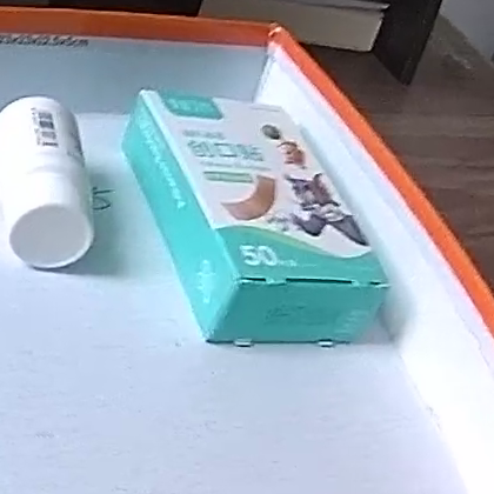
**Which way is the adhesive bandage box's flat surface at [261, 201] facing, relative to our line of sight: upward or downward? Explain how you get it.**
Normal (right, down, forward): x=0.39, y=-0.71, z=-0.58
Result: upward

